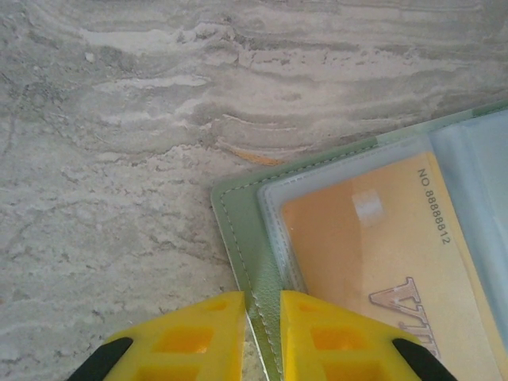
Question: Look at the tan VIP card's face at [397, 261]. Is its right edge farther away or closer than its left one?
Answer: farther away

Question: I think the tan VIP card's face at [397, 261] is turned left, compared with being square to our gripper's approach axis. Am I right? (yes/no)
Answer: no

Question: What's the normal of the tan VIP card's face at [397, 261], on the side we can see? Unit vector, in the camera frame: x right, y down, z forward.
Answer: x=0.12, y=-0.08, z=-0.99

